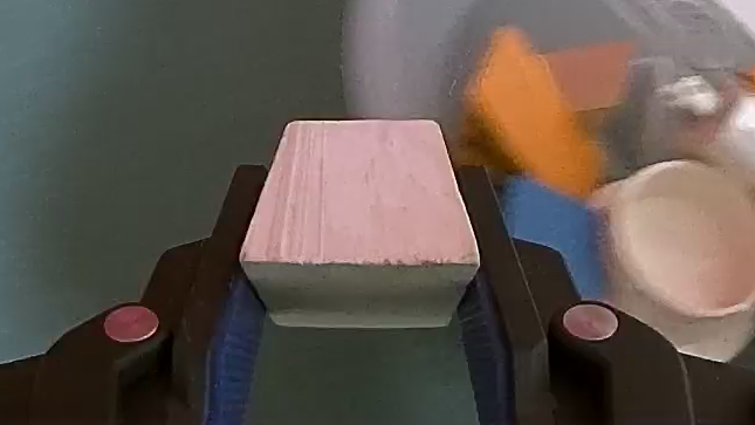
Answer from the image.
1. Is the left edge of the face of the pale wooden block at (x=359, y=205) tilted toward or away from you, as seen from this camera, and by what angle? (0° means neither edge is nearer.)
0°
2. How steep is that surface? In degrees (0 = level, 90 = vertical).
30°
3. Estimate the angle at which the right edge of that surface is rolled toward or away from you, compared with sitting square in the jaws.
1° toward
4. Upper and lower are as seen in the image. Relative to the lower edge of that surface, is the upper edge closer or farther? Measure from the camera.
Farther
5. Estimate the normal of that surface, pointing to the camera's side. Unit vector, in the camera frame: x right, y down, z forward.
x=0.01, y=-0.82, z=-0.57
